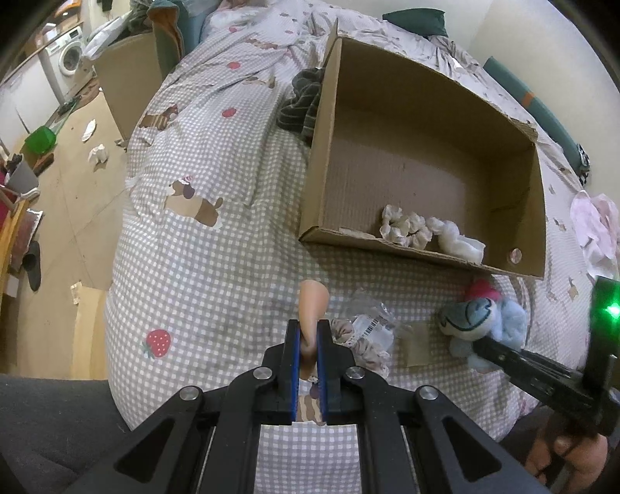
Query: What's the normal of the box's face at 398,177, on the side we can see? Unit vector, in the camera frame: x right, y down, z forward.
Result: (0.14, -0.10, -0.99)
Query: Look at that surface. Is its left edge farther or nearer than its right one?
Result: nearer
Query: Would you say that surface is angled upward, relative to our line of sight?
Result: yes
